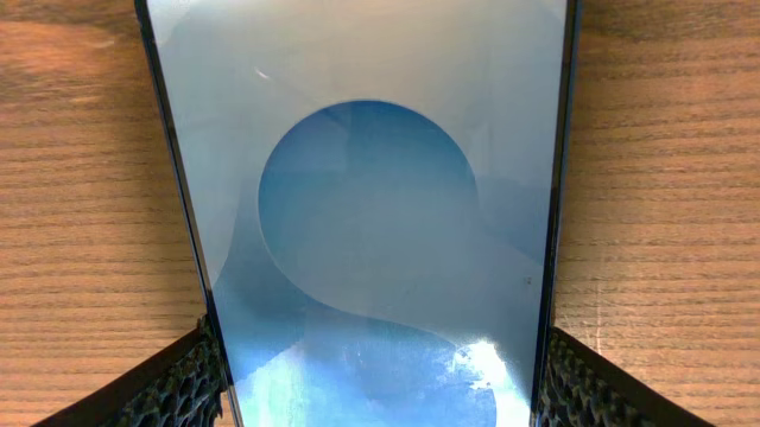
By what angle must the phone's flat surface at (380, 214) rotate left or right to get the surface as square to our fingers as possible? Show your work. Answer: Normal (right, down, forward): x=-0.04, y=0.28, z=-0.96
Fingers: x=0.01, y=-0.44, z=0.90
Result: Turn it 2 deg right.
